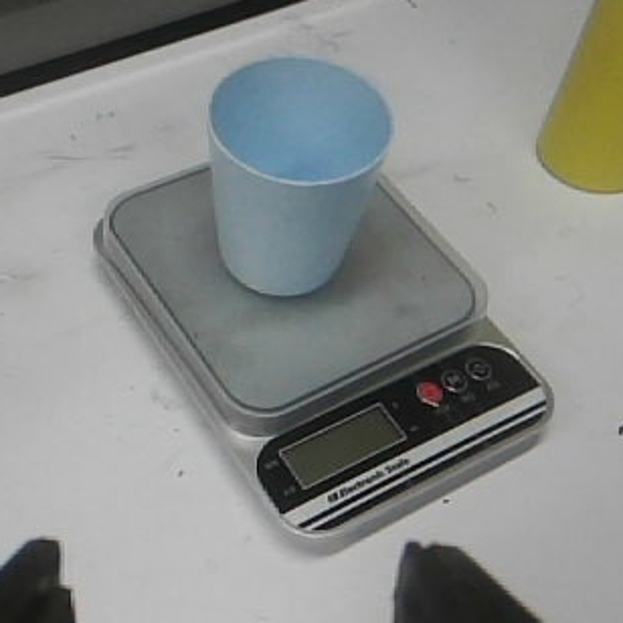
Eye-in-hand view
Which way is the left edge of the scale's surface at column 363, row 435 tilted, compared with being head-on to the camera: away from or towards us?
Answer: Towards us.
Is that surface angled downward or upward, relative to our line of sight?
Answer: Upward.
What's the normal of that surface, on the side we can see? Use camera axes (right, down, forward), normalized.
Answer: (0.20, -0.55, -0.81)
